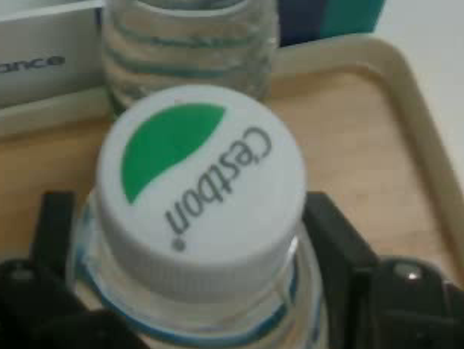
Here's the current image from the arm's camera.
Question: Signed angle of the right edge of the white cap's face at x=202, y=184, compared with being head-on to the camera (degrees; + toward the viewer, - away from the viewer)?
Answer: -3

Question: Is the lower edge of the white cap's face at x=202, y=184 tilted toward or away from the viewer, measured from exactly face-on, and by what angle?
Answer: 32 degrees toward

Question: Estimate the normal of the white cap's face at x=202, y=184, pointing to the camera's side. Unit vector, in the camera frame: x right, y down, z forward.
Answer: (0.06, -0.53, -0.84)

